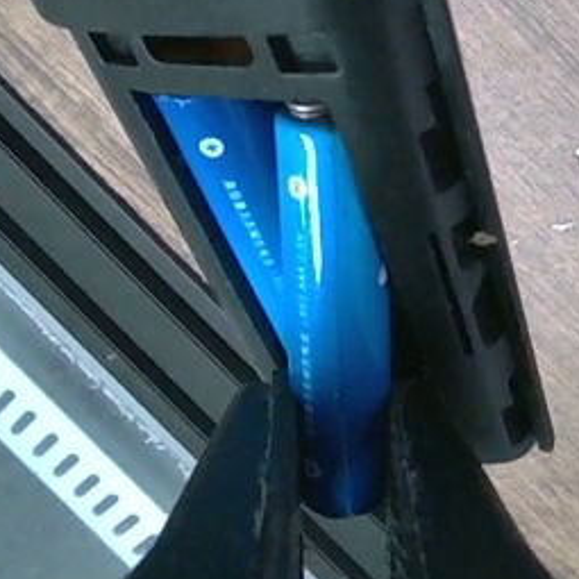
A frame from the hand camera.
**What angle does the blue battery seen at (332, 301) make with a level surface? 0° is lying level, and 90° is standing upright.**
3 deg

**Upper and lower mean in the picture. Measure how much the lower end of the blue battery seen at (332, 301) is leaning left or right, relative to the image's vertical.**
5 deg right

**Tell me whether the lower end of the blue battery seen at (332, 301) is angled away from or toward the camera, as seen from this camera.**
Away

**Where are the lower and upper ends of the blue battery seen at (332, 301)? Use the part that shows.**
(352, 515) and (313, 104)

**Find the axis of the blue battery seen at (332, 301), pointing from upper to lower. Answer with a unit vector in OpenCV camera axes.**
[0.10, 0.83, 0.55]

